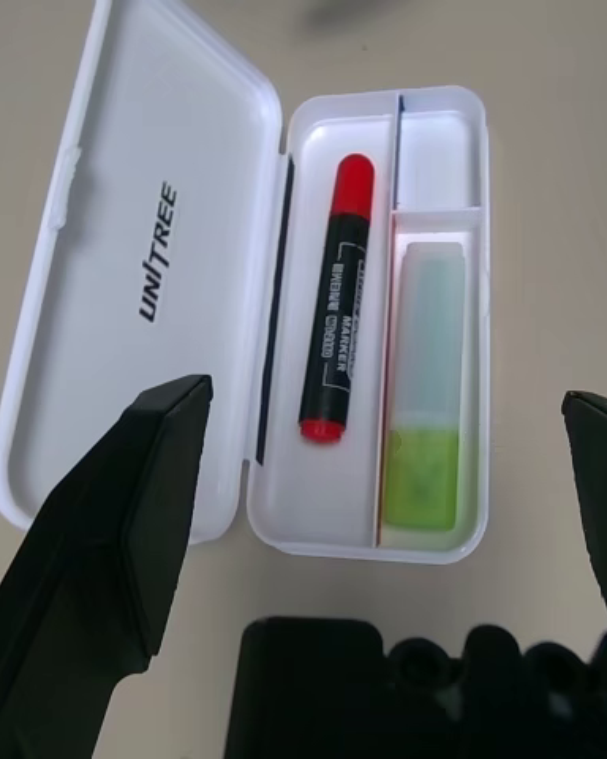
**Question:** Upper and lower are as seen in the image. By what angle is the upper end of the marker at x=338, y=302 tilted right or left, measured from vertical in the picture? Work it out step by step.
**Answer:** Ends: upper x=356, y=153; lower x=321, y=443
Result: 7° right.

